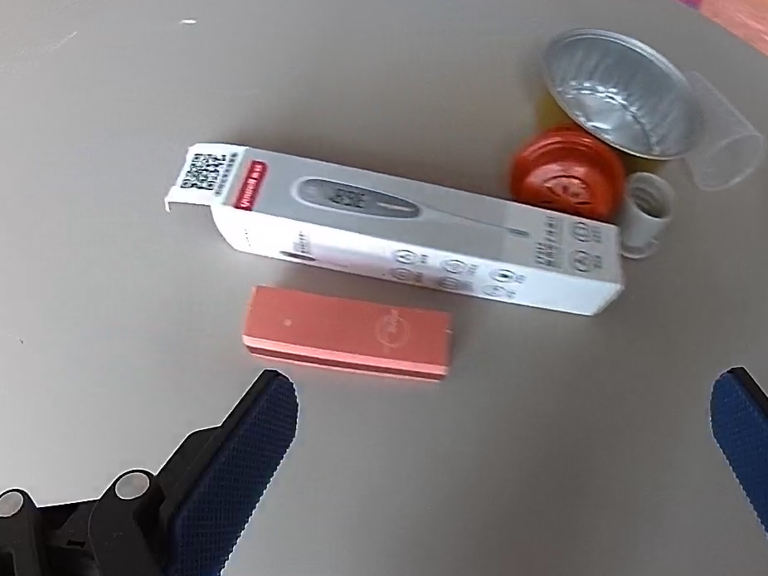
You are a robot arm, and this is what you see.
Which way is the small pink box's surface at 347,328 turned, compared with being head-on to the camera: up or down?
up

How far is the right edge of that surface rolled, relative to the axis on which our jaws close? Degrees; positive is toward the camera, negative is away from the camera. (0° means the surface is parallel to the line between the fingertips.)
-15

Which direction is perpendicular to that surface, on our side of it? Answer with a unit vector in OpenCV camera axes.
x=0.06, y=-0.39, z=-0.92

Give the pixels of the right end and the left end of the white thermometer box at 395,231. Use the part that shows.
624,282 and 169,179

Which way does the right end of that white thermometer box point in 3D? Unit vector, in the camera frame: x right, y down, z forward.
x=0.98, y=0.21, z=-0.02

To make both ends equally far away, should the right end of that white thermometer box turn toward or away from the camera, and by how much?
turn it away from the camera by 2 degrees

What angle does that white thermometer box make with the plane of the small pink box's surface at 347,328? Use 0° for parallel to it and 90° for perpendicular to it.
0 degrees

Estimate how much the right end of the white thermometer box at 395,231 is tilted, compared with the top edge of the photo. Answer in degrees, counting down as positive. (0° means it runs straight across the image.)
13

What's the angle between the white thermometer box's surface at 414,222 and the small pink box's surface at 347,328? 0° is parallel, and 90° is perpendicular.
1 degree

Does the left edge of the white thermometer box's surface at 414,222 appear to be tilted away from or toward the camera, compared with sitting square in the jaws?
toward the camera

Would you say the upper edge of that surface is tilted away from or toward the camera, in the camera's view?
away from the camera

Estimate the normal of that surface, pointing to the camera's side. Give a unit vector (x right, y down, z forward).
x=0.05, y=-0.38, z=-0.93

